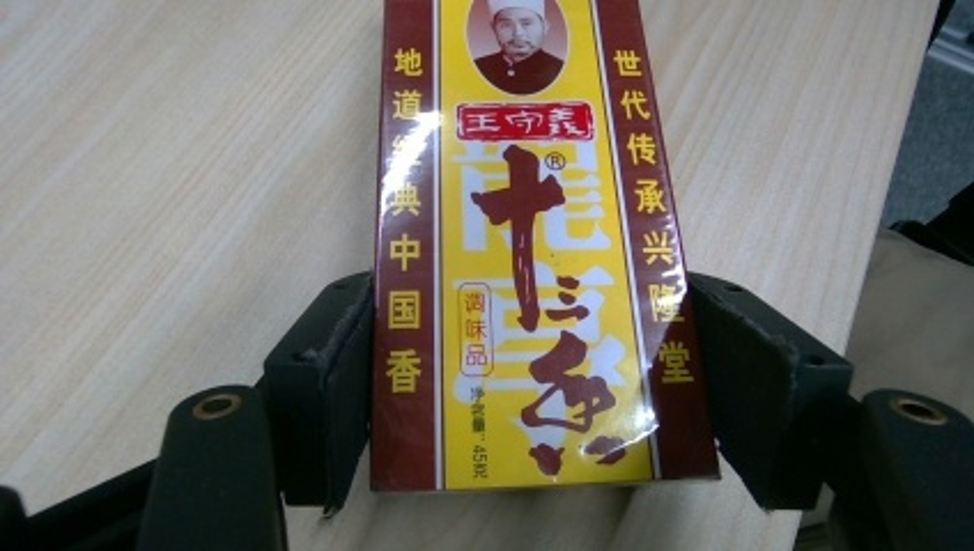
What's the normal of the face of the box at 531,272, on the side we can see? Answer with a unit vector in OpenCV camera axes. x=0.03, y=-0.30, z=-0.95
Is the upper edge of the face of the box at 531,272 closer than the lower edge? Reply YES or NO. NO
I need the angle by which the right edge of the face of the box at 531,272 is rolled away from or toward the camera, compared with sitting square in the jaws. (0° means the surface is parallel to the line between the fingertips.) 1 degree away from the camera.
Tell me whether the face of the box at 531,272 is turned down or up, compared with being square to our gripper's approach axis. Up.
